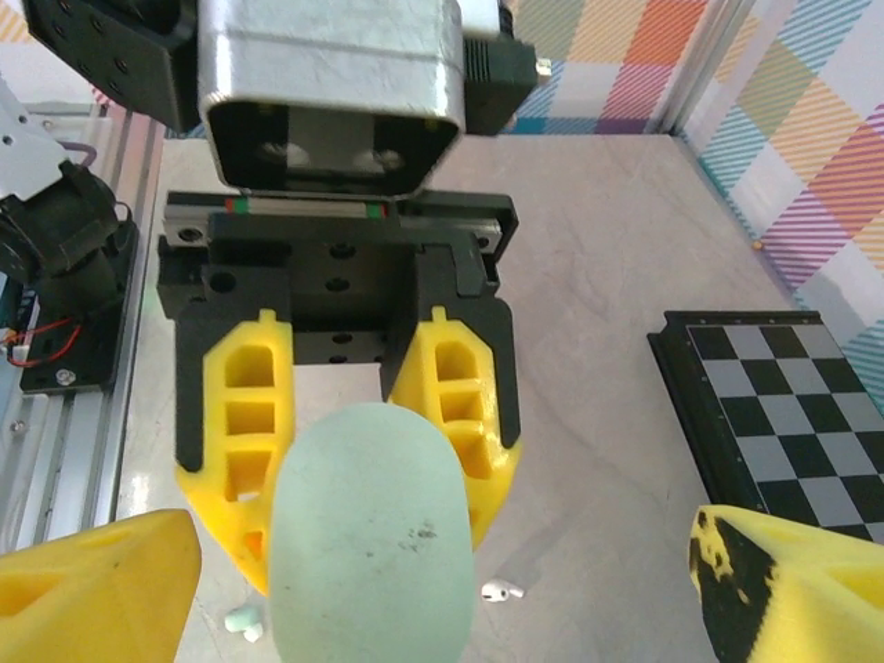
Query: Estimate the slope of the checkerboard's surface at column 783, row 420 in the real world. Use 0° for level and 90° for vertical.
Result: 0 deg
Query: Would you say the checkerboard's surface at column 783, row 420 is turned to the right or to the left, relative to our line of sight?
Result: right
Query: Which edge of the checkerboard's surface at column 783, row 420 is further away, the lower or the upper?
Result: the upper edge
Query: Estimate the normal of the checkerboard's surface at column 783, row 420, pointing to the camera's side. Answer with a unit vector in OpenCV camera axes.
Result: x=0.14, y=-0.58, z=-0.80
